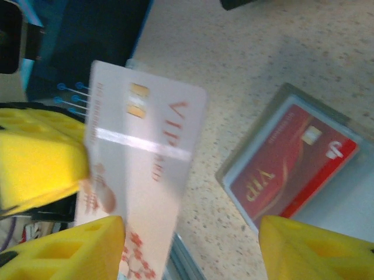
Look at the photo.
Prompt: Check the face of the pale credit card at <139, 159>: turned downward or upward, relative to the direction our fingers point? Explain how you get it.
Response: Normal (right, down, forward): (-0.48, 0.14, -0.87)
Fingers: (0.01, -0.43, 0.90)
Result: upward

